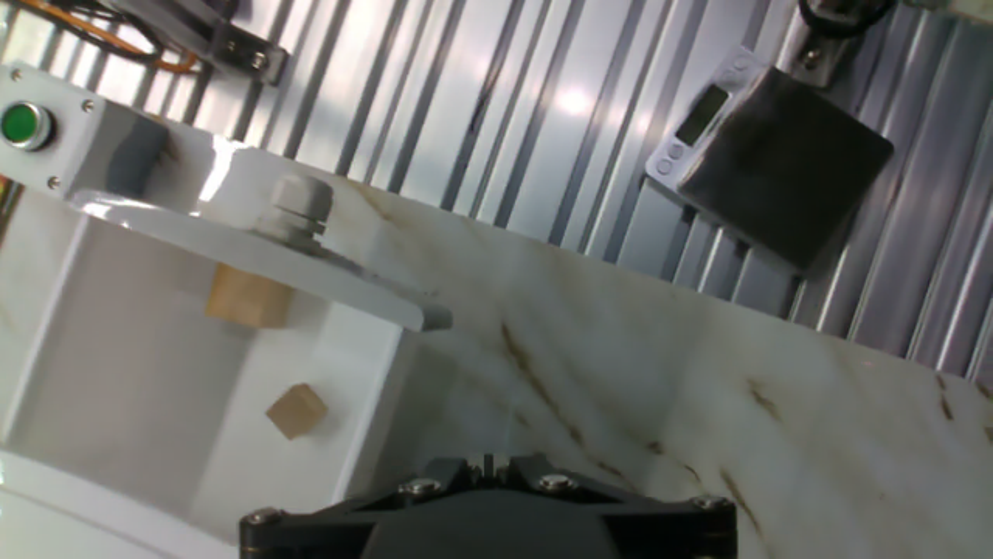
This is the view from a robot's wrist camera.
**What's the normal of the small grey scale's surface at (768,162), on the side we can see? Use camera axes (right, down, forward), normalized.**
[-0.10, -0.05, -0.99]

